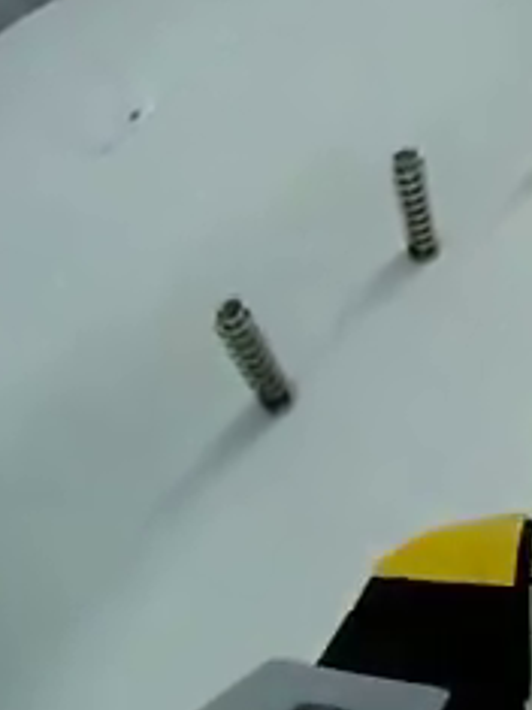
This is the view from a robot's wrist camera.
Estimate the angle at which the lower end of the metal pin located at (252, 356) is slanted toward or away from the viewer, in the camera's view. 47 degrees away from the viewer
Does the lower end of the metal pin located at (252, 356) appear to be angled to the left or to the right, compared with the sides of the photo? to the right
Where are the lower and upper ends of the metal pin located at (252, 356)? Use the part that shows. (282, 408) and (224, 302)
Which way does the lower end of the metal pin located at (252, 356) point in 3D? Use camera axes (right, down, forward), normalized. [0.32, 0.61, 0.73]
